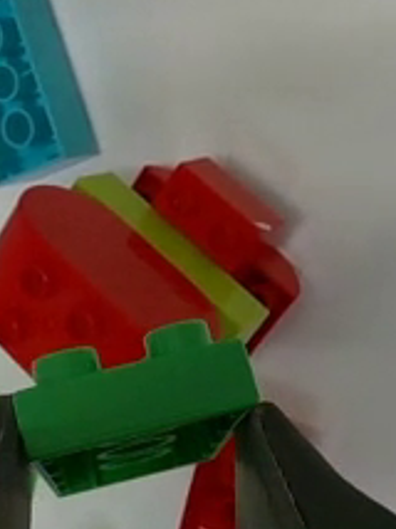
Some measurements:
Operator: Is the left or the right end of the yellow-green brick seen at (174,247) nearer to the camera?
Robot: the right end
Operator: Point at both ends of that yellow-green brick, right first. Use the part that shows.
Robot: (259,325) and (89,169)
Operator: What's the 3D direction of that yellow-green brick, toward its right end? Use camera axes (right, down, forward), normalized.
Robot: [0.71, 0.65, -0.28]
